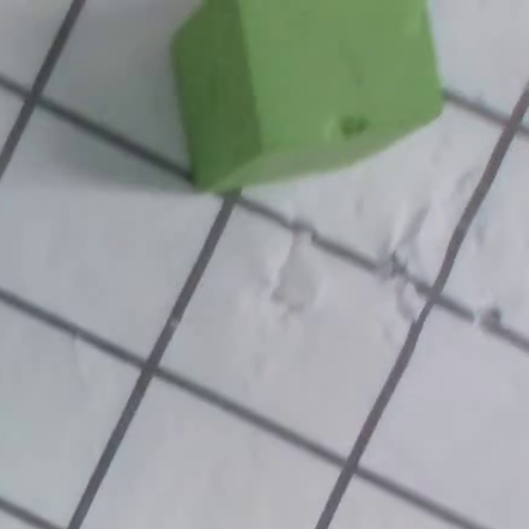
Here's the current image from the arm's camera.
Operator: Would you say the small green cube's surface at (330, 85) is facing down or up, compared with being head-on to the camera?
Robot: up
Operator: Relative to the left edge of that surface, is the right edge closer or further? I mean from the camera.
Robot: further
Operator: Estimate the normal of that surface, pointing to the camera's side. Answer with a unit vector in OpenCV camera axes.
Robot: x=0.37, y=-0.13, z=-0.92
